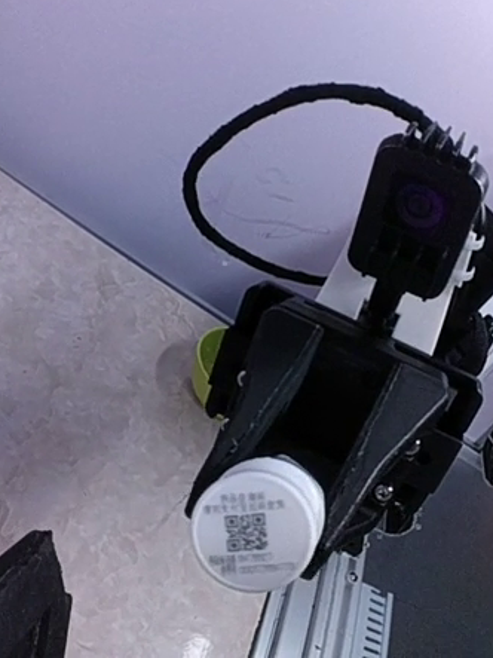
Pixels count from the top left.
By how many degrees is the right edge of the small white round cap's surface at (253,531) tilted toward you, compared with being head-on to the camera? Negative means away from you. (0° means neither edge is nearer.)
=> 7
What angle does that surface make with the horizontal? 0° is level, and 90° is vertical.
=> 52 deg.
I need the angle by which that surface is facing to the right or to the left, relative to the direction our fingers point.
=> 5 deg left.
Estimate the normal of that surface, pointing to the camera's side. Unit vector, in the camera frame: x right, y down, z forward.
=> [-0.13, -0.20, -0.97]
